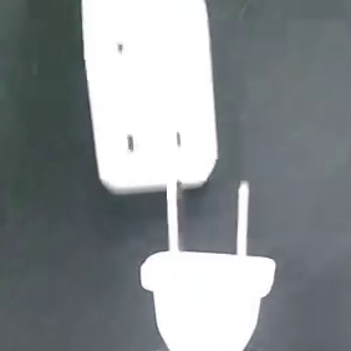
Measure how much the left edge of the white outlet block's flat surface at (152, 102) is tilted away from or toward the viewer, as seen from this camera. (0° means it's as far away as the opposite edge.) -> away by 2°
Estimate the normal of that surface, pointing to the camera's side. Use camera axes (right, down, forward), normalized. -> (0.01, -0.06, -1.00)
